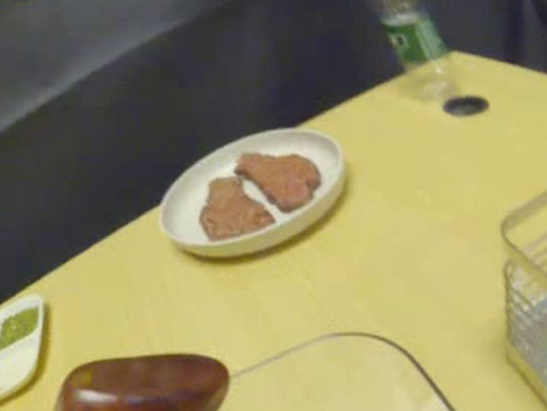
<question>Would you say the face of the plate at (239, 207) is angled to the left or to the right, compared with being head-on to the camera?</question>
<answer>To the left</answer>
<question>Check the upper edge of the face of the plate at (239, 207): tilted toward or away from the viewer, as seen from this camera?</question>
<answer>Away from the viewer</answer>
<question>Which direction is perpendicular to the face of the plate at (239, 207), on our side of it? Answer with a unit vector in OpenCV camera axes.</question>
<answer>(-0.35, -0.76, -0.56)</answer>
